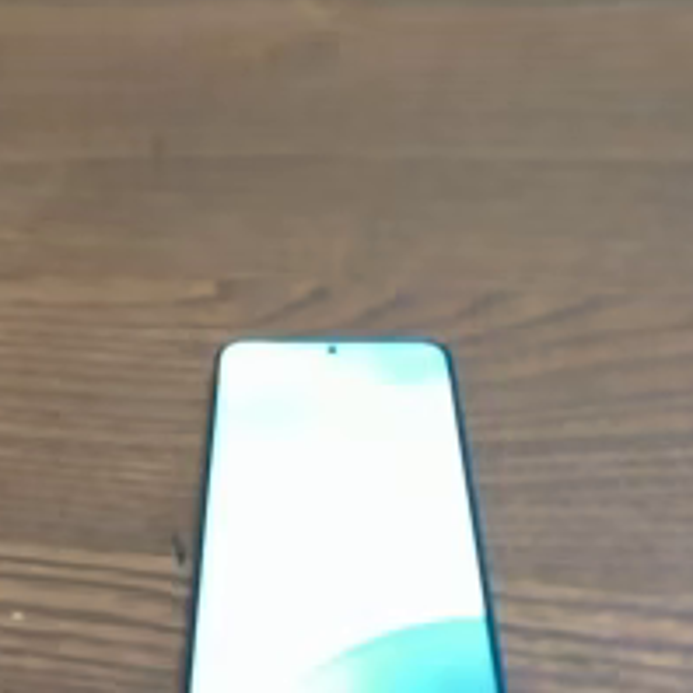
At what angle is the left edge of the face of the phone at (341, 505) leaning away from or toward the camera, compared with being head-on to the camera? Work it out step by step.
Normal (right, down, forward): (0.00, -0.74, -0.67)
Result: 0 degrees
